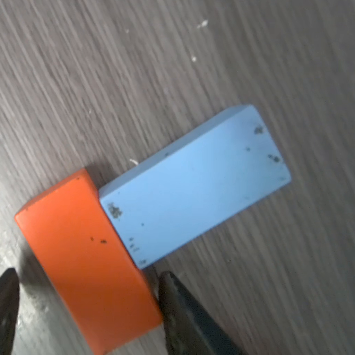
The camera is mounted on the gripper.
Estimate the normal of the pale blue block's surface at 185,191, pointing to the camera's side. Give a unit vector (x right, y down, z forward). [0.23, 0.19, -0.95]
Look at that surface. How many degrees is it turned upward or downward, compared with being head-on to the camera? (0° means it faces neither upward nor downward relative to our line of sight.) downward by 14 degrees
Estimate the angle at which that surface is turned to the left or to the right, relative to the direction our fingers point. to the left by 8 degrees
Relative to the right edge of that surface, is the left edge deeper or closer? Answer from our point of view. closer
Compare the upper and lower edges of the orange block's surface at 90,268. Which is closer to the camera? the upper edge
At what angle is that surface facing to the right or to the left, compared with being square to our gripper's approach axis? to the left by 4 degrees
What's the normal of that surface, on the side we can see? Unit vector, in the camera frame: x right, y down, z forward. [0.29, 0.22, -0.93]
